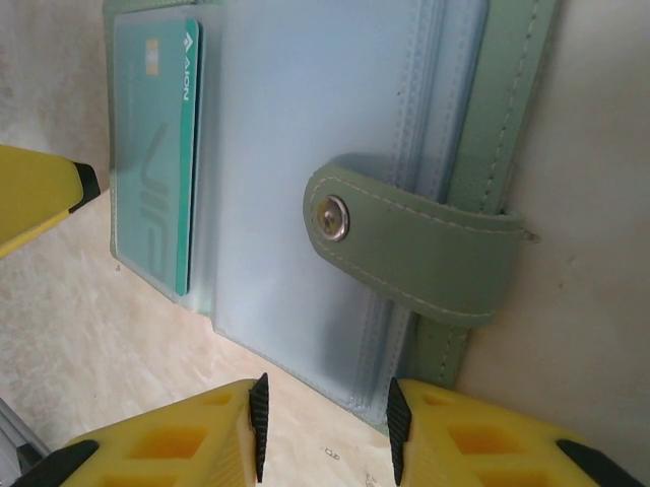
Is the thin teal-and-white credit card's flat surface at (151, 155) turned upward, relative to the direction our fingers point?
yes
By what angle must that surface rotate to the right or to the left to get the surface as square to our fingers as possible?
turn it 42 degrees right
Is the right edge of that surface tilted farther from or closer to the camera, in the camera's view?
closer
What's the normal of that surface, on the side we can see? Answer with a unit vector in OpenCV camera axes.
x=-0.66, y=0.12, z=-0.74
